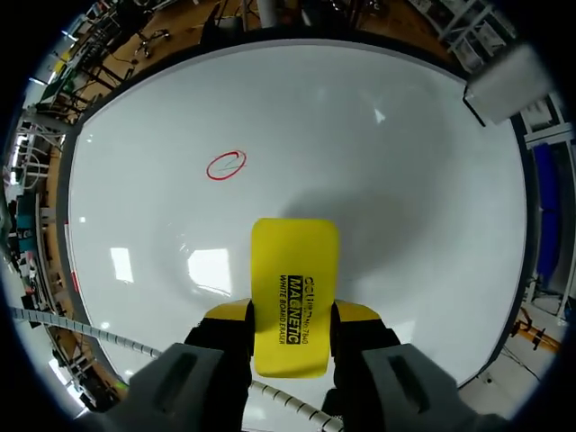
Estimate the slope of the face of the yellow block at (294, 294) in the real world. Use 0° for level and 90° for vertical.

11°

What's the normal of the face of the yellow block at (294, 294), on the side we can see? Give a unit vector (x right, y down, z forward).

[-0.02, -0.17, -0.99]

